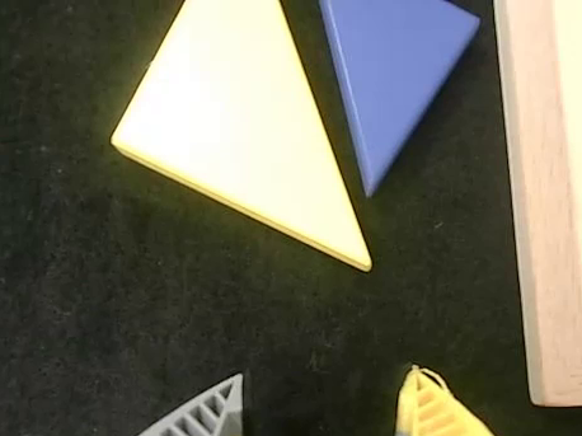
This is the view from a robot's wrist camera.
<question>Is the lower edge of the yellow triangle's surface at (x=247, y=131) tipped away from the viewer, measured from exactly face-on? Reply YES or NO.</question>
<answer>NO</answer>
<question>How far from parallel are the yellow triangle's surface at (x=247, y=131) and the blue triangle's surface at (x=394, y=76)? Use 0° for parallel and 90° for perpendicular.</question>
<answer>1 deg.</answer>
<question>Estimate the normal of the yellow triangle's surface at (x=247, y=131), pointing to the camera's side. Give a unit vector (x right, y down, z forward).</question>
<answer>[-0.06, -0.29, -0.96]</answer>
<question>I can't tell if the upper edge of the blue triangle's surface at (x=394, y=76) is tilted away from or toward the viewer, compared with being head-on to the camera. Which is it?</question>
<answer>Away from the viewer.</answer>
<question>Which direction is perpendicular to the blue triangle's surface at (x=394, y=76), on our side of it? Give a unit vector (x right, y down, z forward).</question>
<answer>[-0.08, -0.28, -0.96]</answer>
